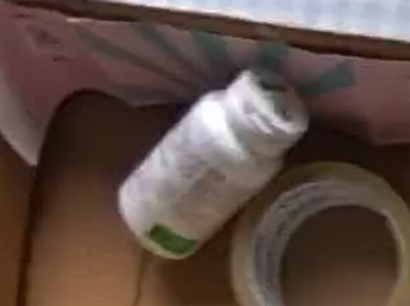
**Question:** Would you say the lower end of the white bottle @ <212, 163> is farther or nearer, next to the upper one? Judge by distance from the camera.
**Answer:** Farther

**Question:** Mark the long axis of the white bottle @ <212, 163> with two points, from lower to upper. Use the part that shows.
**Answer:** <138, 241> and <289, 87>

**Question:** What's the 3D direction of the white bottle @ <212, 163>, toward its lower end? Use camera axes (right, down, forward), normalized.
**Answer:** (-0.63, 0.60, 0.50)

